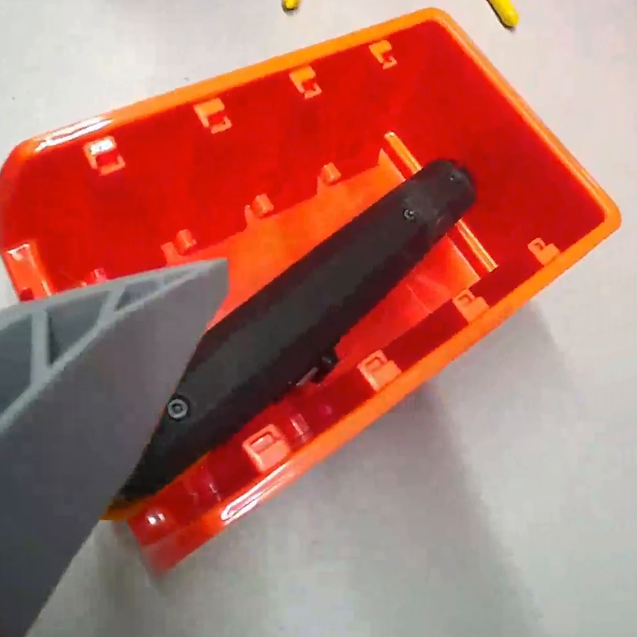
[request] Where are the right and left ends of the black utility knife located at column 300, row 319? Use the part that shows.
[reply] column 463, row 167 and column 111, row 491
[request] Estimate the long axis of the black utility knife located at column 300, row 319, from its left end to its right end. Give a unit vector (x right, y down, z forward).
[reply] x=0.60, y=-0.56, z=0.58
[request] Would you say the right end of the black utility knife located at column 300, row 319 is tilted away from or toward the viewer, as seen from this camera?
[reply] away from the viewer
